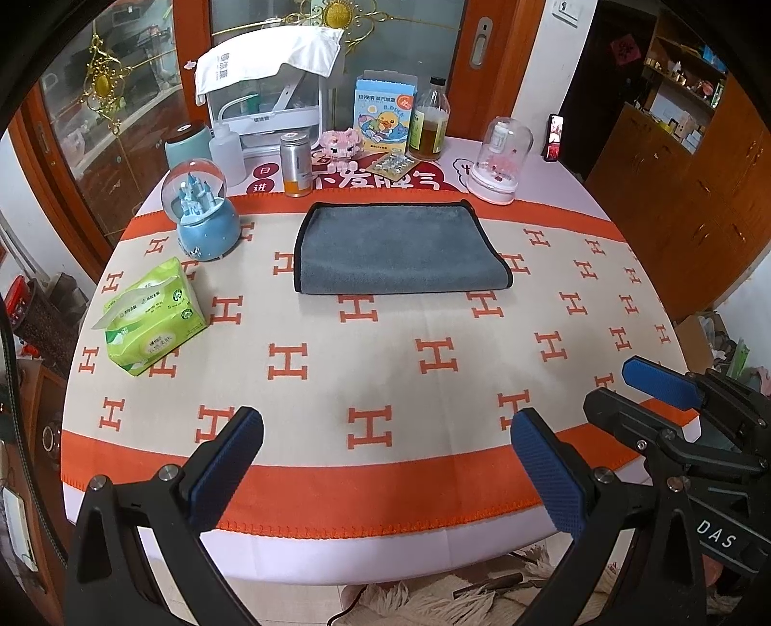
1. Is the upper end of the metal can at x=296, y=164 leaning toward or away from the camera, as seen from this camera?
toward
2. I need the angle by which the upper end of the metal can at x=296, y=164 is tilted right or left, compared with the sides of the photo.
left by 1°
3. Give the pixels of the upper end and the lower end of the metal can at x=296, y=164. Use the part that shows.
x=296, y=132 and x=298, y=196
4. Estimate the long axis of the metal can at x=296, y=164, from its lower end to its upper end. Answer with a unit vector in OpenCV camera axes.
x=0.13, y=-0.63, z=-0.77
